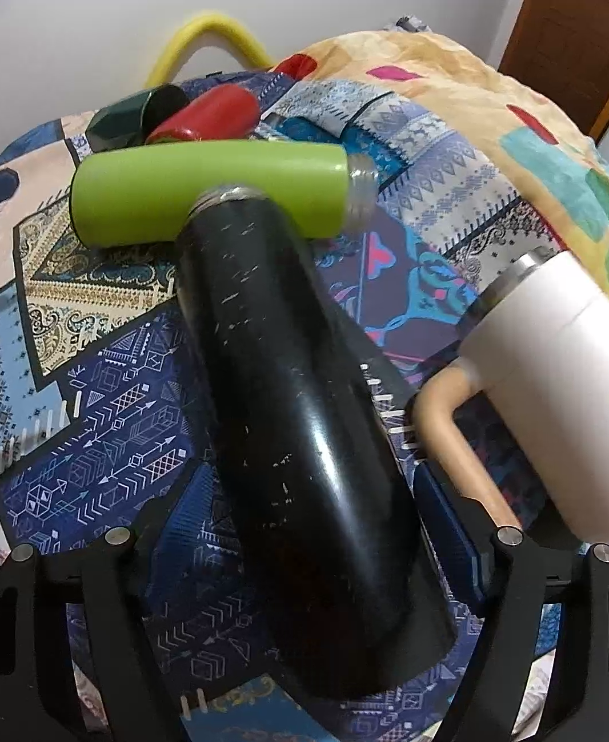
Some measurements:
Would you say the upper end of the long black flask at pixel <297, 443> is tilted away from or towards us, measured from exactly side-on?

away

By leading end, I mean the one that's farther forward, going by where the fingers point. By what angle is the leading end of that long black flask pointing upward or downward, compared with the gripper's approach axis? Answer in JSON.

{"direction": "up", "degrees": 55}

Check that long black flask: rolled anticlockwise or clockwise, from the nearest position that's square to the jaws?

anticlockwise

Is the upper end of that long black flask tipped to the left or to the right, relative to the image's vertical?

left

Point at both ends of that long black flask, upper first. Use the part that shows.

<221, 188> and <384, 690>

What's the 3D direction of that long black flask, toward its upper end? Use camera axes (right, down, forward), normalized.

x=-0.30, y=-0.88, z=0.36

